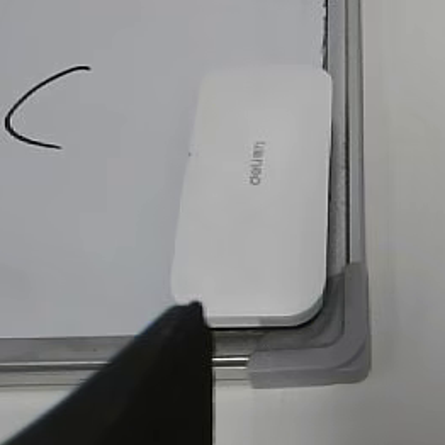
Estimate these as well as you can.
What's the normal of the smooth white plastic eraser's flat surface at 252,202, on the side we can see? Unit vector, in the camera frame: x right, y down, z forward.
x=-0.18, y=-0.58, z=-0.80
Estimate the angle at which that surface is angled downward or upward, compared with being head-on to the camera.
up by 37 degrees
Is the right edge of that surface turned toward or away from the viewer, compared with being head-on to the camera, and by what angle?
toward by 11 degrees
